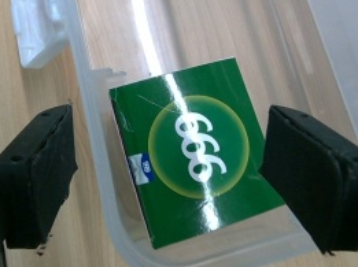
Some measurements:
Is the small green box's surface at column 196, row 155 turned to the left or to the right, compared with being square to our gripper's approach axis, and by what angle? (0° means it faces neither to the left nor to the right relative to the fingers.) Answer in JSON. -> {"direction": "right", "degrees": 8}
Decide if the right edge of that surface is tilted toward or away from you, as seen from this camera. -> away
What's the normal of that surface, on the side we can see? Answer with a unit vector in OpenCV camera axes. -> x=0.24, y=-0.10, z=-0.97
